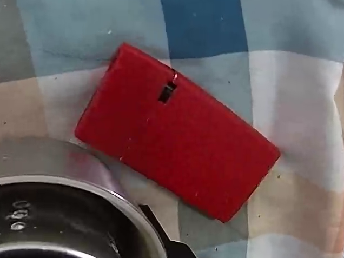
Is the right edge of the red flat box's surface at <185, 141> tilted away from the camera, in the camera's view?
Yes

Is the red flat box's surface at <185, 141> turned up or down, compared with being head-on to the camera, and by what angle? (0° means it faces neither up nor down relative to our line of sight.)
Down by 19°

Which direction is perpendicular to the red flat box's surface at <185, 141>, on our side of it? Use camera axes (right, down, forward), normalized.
x=0.28, y=0.27, z=-0.92

